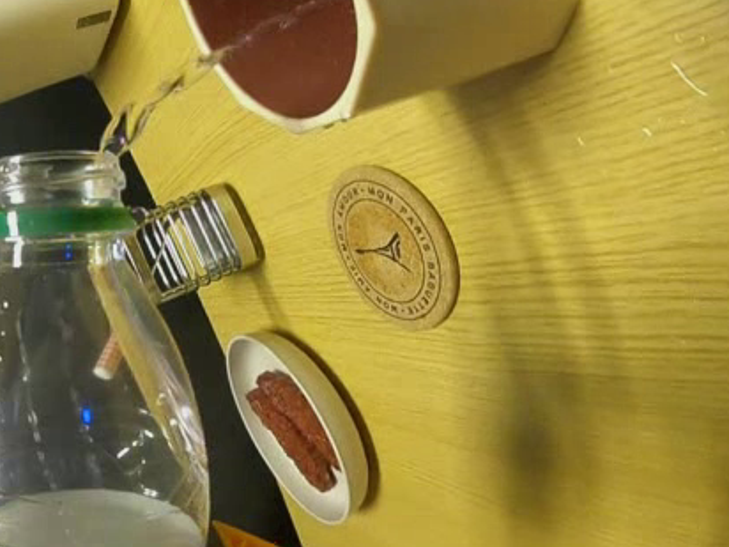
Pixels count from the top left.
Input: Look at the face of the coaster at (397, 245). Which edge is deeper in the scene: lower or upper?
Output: lower
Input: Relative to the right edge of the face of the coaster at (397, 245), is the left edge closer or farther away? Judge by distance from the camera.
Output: farther away
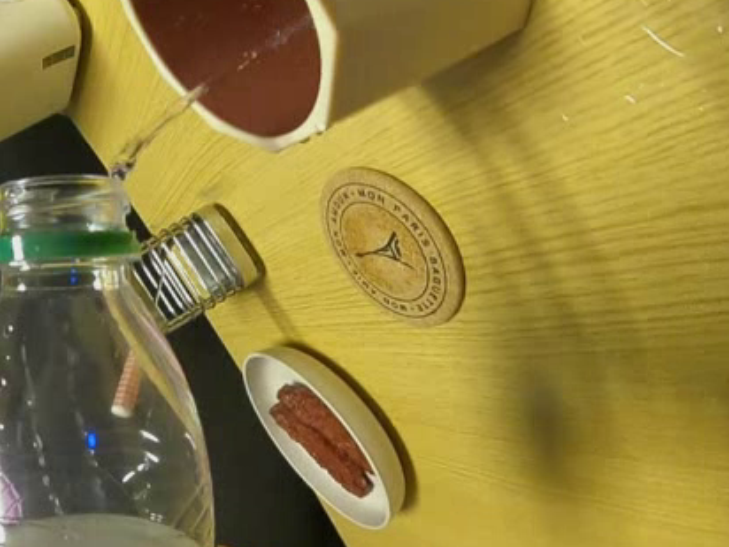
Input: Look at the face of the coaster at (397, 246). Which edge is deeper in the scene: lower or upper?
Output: lower
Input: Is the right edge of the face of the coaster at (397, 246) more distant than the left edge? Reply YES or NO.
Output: NO
